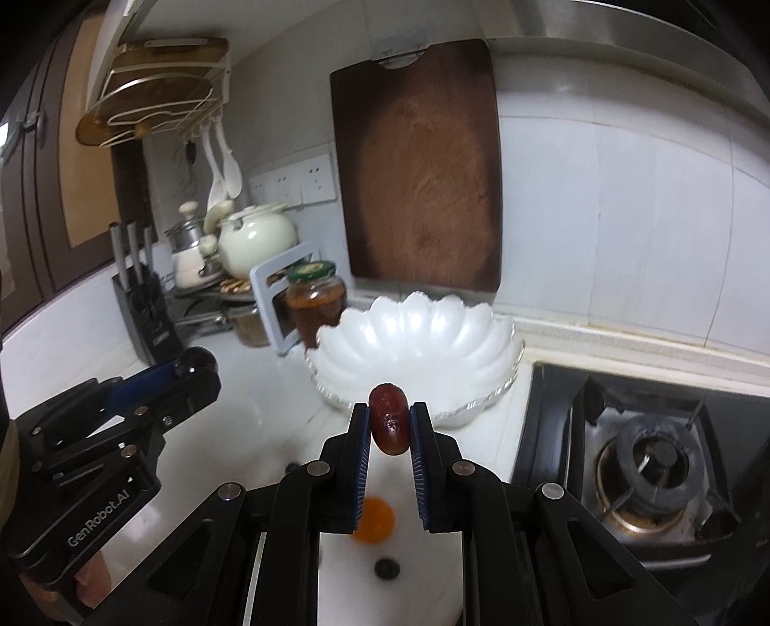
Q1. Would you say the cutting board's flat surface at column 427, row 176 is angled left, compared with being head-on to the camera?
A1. yes

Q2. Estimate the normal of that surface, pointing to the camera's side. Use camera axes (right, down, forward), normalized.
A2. (-0.49, 0.41, -0.77)

